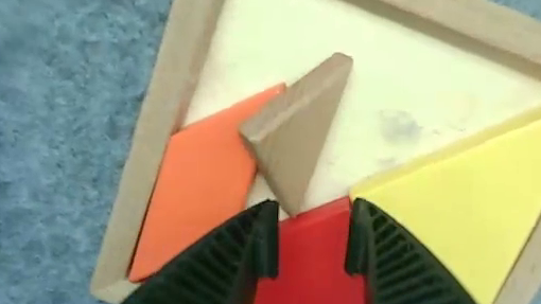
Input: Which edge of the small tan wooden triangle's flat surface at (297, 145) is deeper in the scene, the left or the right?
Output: The right edge
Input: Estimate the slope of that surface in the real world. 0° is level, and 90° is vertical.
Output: 39°
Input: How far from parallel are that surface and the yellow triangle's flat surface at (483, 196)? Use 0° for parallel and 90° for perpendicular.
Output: 39°
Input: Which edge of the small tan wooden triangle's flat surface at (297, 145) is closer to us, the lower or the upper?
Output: The upper edge
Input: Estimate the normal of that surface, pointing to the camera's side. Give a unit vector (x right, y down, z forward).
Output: (0.46, 0.46, -0.76)
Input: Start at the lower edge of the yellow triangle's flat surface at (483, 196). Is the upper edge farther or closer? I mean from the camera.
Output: Closer
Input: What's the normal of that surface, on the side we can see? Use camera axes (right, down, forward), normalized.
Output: (-0.15, 0.29, -0.95)
